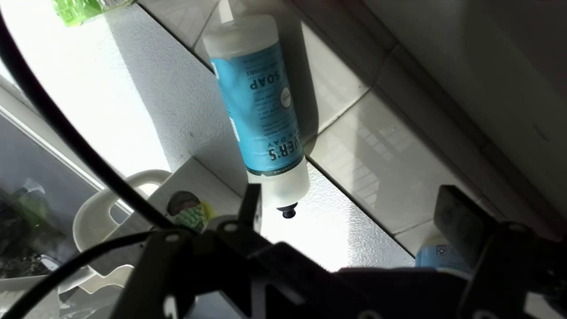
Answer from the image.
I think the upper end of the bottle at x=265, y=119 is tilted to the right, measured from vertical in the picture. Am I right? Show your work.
Ends: upper x=237, y=12; lower x=290, y=217
Result: Nope
